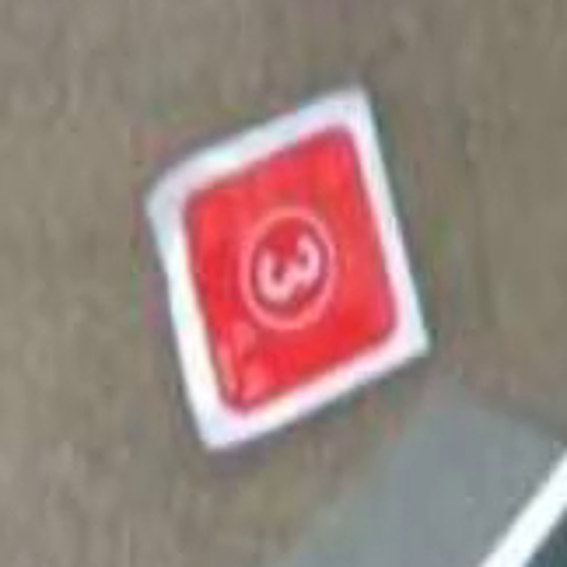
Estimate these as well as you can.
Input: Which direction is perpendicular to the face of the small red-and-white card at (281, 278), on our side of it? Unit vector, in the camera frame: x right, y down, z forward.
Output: [-0.03, 0.04, -1.00]
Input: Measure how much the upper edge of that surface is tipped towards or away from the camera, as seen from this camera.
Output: Towards the camera by 2°
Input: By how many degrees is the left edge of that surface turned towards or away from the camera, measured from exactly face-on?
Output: Away from the camera by 2°
